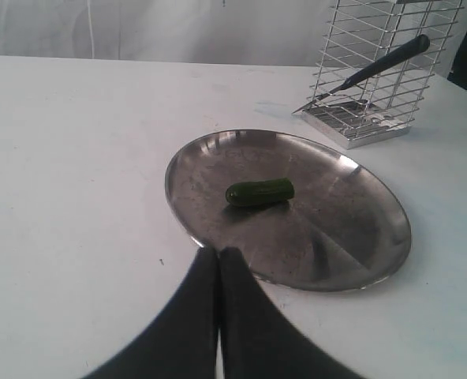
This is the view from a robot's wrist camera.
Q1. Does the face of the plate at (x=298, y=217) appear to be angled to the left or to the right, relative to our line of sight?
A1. to the right

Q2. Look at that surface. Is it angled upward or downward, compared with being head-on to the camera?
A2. upward

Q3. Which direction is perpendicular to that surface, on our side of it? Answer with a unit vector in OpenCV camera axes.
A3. x=0.17, y=-0.78, z=-0.60

